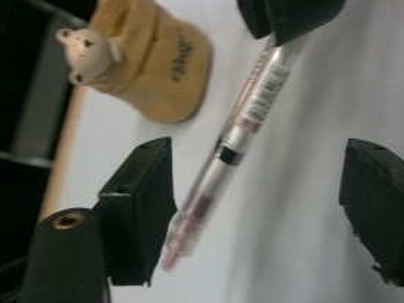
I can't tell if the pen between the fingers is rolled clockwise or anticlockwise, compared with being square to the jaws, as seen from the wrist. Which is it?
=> Clockwise
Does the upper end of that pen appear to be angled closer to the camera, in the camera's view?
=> Yes
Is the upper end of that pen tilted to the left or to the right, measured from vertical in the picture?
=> Right
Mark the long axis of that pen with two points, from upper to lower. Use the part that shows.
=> <293, 28> and <165, 270>
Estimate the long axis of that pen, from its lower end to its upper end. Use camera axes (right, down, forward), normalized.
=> x=0.43, y=-0.85, z=-0.30
